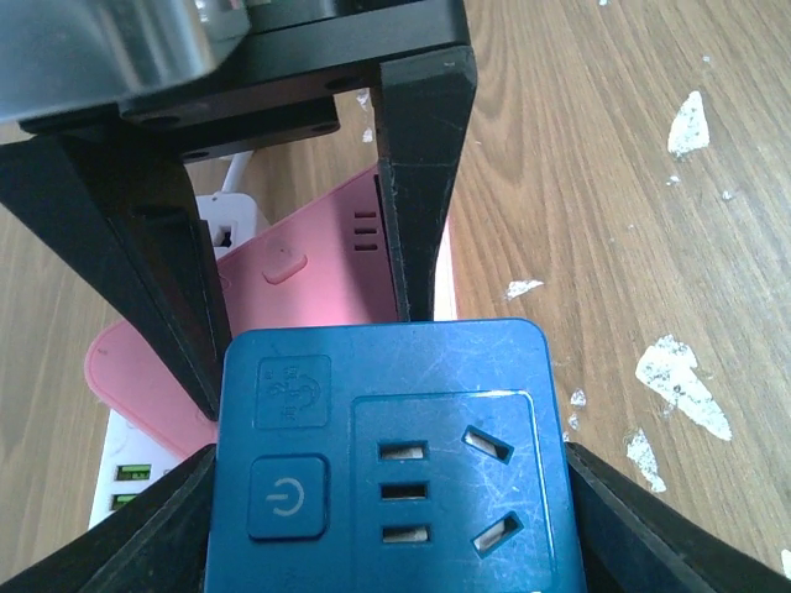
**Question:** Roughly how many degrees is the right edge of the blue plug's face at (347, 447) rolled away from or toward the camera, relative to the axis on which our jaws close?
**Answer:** 0°

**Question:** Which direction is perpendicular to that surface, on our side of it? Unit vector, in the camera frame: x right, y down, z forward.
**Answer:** x=-0.01, y=-0.40, z=-0.92

